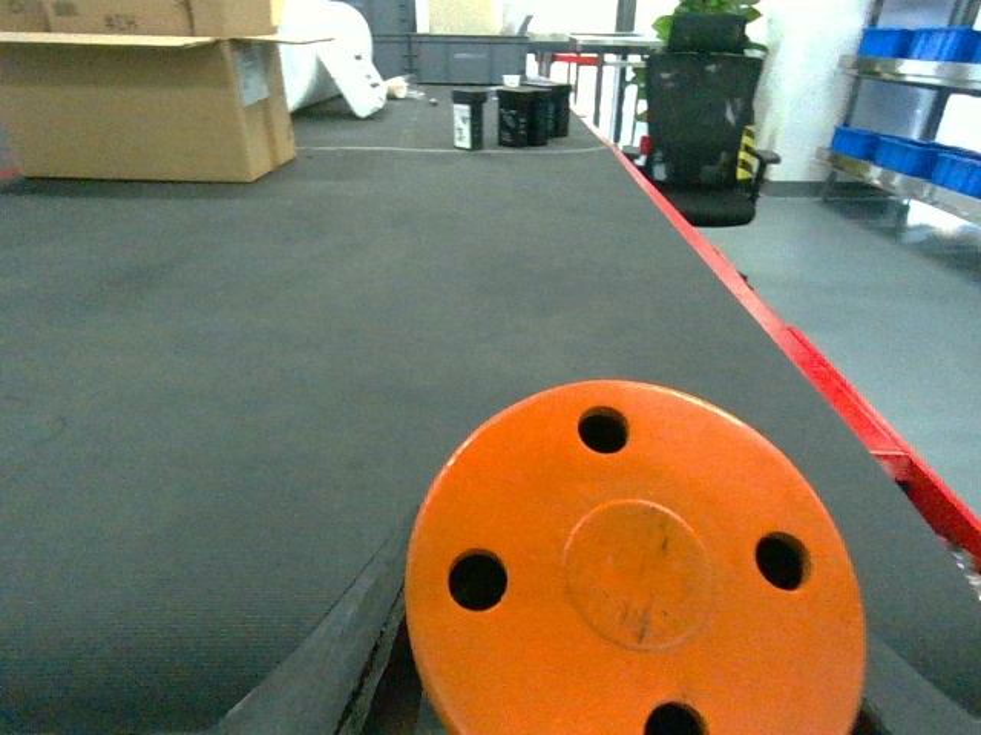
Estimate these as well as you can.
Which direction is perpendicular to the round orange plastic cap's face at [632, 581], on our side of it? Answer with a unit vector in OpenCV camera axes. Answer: (-0.03, -0.28, -0.96)
